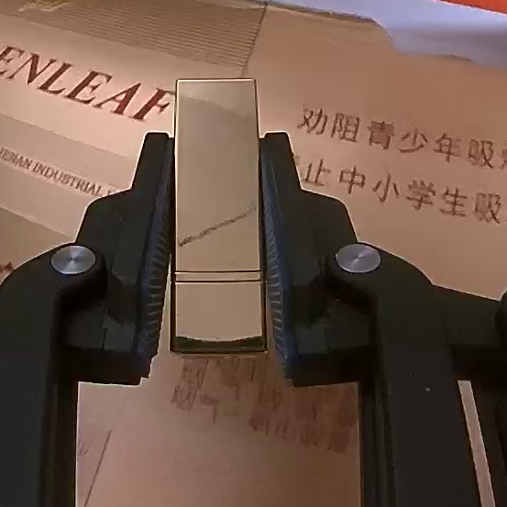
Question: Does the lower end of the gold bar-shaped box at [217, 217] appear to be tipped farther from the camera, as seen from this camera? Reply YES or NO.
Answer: NO

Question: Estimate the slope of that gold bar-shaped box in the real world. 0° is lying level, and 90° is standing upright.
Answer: 4°

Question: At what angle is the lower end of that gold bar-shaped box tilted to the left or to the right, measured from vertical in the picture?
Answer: right by 1°

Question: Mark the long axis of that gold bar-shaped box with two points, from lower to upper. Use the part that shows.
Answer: [219, 354] and [216, 79]

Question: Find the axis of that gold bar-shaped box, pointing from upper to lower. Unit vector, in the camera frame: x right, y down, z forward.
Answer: (0.04, 0.97, -0.22)

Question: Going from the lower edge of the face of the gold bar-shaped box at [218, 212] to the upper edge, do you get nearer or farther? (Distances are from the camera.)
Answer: farther

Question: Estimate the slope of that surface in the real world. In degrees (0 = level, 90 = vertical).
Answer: 10°

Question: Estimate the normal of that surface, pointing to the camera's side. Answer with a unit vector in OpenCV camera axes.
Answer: (0.03, -0.22, -0.97)

